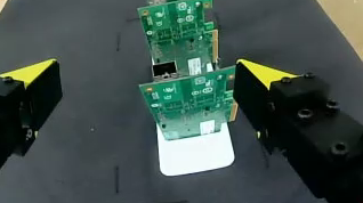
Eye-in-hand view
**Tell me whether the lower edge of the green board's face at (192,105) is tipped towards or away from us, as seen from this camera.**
Away from us

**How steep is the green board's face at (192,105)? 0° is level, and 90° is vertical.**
89°

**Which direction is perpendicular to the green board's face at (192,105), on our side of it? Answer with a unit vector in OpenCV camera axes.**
(0.14, 0.87, -0.47)

